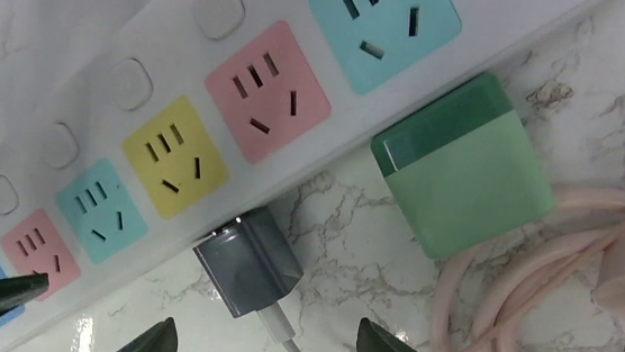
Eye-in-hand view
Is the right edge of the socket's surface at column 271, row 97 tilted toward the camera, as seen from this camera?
Yes.

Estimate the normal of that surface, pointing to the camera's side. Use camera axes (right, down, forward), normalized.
x=-0.24, y=0.09, z=-0.97

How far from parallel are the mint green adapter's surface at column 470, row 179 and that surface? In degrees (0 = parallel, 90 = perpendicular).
2°.

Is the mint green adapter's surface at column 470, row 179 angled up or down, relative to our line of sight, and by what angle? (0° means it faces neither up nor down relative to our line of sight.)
7° down.

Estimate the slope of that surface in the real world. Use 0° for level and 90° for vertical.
2°.

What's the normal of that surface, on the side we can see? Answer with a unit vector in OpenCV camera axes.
x=-0.26, y=0.12, z=-0.96

